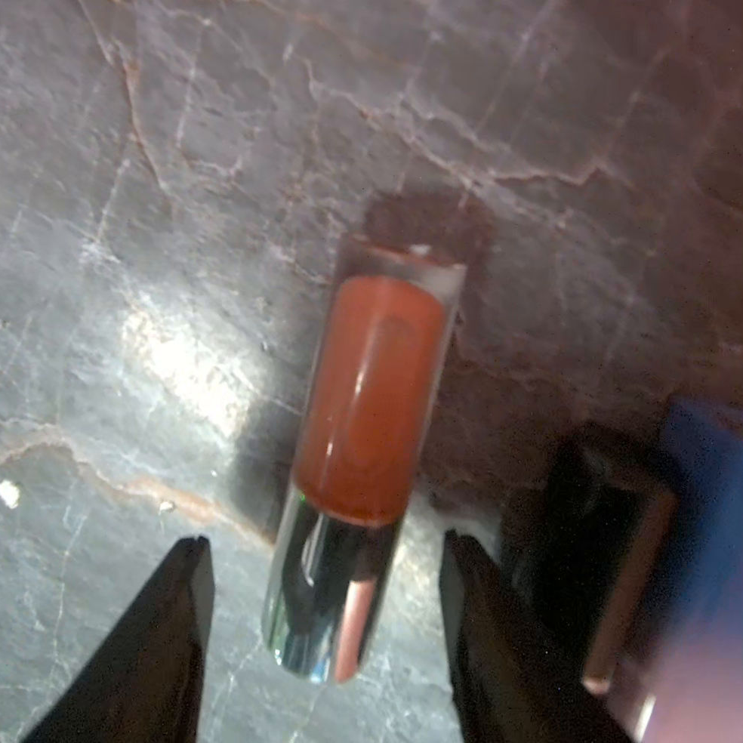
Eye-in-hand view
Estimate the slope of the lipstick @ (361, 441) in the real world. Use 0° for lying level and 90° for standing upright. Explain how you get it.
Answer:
Ends: upper (408, 246); lower (304, 678)
Axis, lower to upper (right, down, forward): (0.25, -0.93, -0.25)
Up: (-0.01, 0.33, -0.94)
Result: 4 degrees
